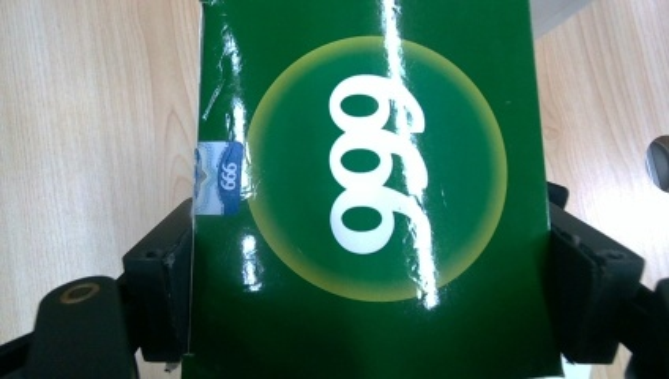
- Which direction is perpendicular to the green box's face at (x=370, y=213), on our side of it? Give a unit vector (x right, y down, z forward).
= [0.02, -0.08, -1.00]
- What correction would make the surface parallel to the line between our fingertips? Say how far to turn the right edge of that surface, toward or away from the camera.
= 0 degrees
